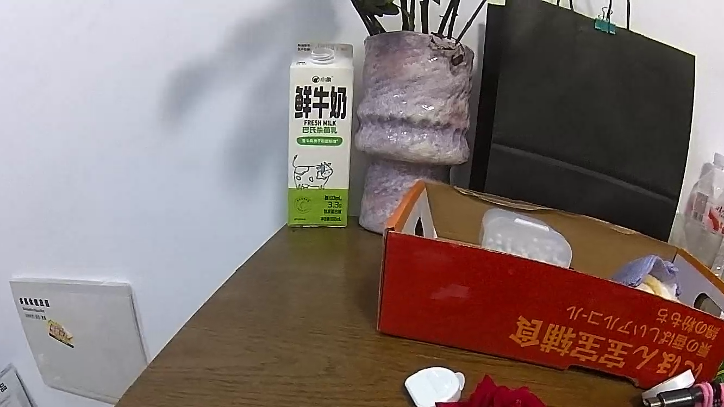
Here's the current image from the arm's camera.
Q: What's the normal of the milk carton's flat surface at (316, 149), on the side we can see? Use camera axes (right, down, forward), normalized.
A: (0.07, 0.21, -0.98)
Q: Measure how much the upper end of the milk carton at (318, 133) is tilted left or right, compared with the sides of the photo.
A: Right by 1°
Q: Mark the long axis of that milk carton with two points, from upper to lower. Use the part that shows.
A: (320, 43) and (317, 225)
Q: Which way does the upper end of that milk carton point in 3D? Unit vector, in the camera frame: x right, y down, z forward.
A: (0.04, -0.98, -0.20)
